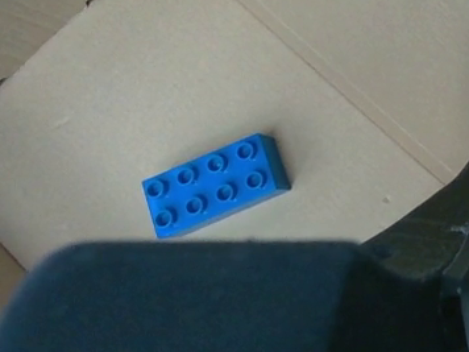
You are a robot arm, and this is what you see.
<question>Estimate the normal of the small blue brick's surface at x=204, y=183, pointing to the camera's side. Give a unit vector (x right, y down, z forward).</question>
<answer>x=-0.41, y=-0.09, z=-0.91</answer>
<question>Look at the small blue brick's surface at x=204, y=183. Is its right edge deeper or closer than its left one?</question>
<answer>Closer.</answer>
